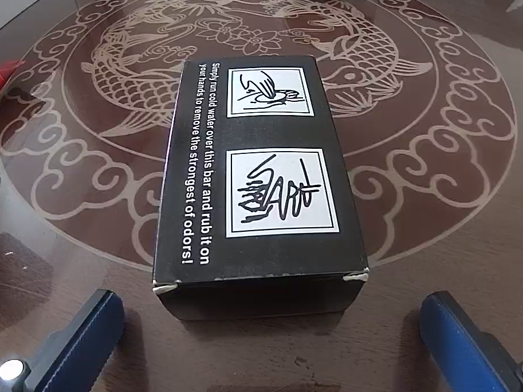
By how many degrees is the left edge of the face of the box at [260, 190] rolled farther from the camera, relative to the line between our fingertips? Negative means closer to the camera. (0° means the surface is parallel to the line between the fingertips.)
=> 0
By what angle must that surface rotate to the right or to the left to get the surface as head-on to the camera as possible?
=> Turn it 2 degrees right
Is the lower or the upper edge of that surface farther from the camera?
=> Upper
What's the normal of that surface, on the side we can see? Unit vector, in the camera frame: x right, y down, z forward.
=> x=-0.02, y=-0.58, z=-0.81
